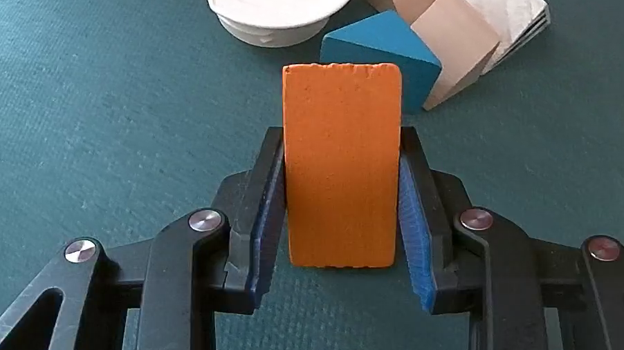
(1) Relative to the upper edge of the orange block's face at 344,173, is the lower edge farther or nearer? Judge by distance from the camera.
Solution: Farther.
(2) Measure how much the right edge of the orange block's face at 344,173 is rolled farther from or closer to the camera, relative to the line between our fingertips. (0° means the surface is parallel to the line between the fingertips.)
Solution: 1° farther from the camera.
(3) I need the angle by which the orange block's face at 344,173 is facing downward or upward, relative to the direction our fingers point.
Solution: 11° upward.
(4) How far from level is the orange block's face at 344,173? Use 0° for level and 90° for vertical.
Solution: 45°.
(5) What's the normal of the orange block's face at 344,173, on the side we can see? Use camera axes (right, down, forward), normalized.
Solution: [-0.05, 0.40, -0.91]
